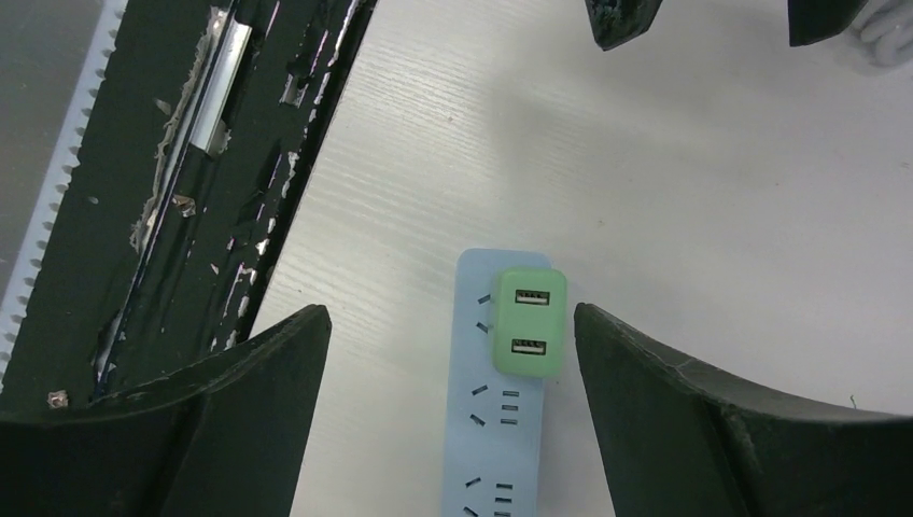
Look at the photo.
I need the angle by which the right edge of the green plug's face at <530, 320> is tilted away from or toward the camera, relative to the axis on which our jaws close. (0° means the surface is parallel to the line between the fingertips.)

1 deg toward the camera

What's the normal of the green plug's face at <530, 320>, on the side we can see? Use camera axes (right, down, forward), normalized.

x=-0.01, y=-0.06, z=-1.00

